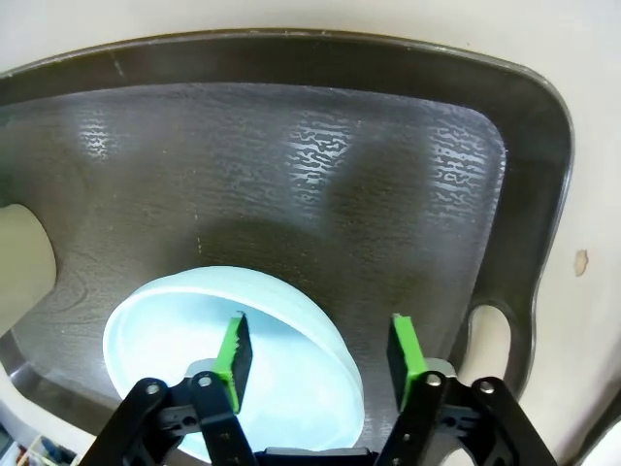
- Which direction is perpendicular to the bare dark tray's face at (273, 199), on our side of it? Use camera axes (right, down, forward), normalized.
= x=-0.14, y=0.39, z=-0.91
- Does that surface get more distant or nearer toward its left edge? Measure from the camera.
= more distant
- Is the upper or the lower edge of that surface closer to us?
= upper
